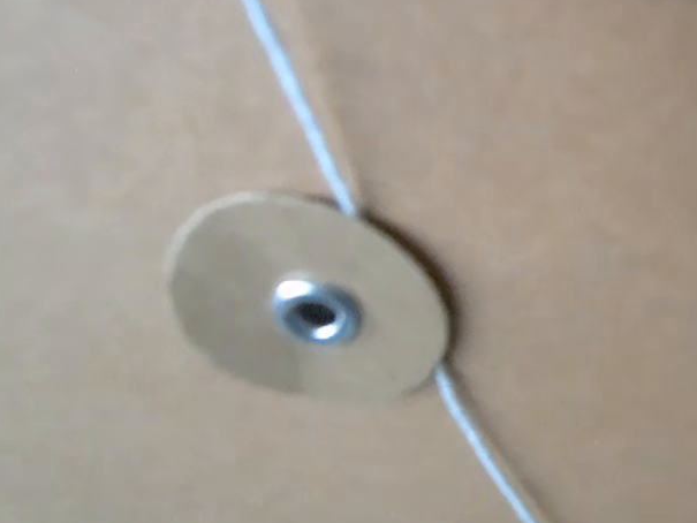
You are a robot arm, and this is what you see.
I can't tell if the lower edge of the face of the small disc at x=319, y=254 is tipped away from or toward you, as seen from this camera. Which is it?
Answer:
Away from me.
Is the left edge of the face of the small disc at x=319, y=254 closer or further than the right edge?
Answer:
Further.
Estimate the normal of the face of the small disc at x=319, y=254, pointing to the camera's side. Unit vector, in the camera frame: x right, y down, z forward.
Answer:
[-0.37, 0.59, -0.71]
